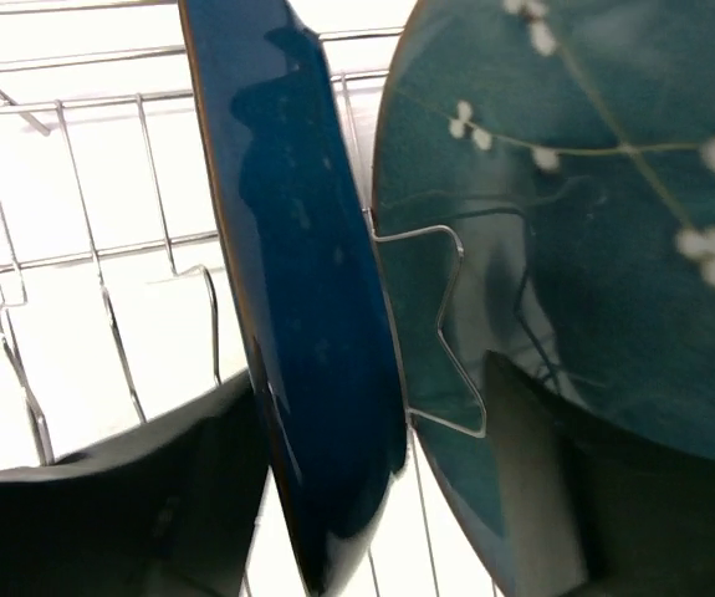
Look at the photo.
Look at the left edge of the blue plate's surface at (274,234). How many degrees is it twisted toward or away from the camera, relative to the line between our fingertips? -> 46 deg toward the camera.
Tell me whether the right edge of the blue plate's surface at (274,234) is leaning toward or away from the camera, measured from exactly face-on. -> Away from the camera.
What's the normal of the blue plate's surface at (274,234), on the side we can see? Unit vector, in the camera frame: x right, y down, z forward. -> [0.65, -0.13, -0.75]
